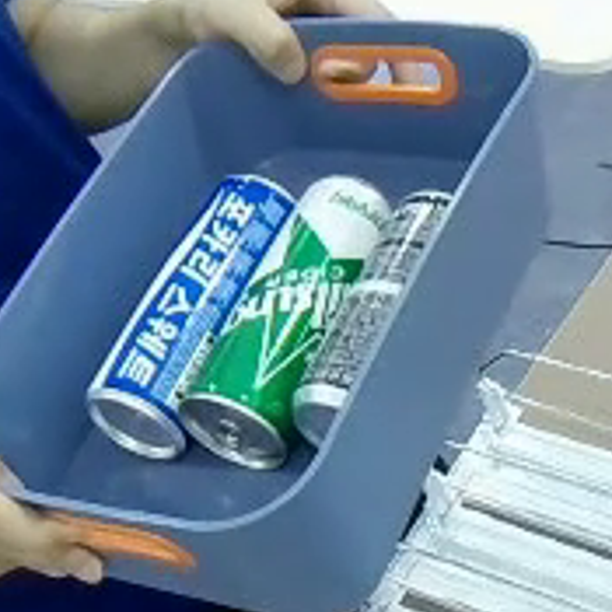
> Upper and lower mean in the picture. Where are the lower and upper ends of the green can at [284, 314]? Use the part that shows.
[216, 454] and [358, 178]
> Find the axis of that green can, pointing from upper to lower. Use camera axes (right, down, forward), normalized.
(-0.40, 0.81, -0.43)
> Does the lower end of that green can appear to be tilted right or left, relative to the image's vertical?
left
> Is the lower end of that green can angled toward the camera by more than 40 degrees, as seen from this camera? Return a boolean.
false
